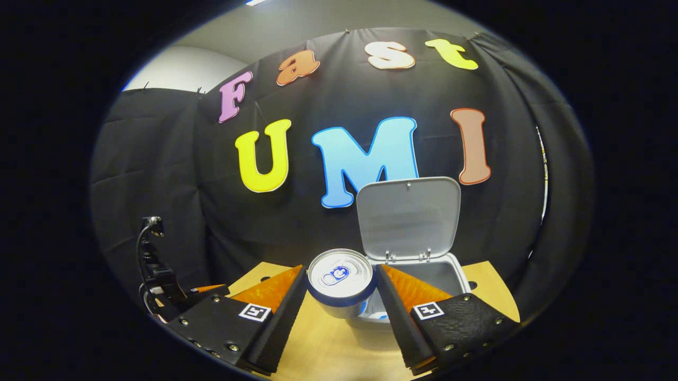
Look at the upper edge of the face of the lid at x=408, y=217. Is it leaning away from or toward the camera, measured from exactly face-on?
Toward the camera
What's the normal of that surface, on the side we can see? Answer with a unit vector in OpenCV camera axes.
(-0.30, 0.32, -0.90)
